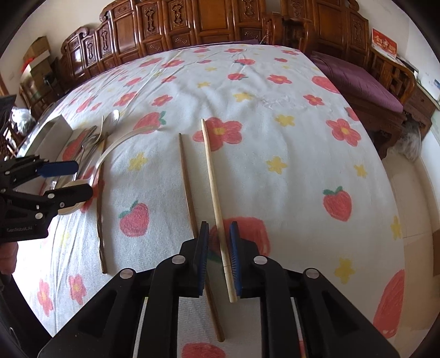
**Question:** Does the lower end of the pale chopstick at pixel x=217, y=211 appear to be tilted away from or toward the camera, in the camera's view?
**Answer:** toward the camera

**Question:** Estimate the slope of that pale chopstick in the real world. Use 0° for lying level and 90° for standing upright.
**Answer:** 1 degree

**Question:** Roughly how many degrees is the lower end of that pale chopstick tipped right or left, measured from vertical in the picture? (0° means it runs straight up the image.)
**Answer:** 9 degrees right

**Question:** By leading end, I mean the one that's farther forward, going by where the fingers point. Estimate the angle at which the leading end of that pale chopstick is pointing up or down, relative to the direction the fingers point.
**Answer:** 43 degrees up

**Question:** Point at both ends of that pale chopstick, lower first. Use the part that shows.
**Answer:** x=233, y=302 and x=203, y=118

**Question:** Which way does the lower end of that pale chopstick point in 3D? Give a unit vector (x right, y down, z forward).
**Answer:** x=0.16, y=0.82, z=-0.56

